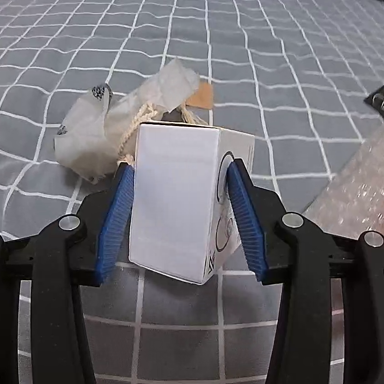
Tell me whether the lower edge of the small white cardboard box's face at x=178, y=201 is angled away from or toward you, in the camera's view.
away
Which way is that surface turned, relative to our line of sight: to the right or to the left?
left
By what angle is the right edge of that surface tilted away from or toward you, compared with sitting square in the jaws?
toward by 24°
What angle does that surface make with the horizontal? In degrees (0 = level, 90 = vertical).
48°
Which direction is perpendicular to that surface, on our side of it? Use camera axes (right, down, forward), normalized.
[-0.35, 0.18, -0.92]
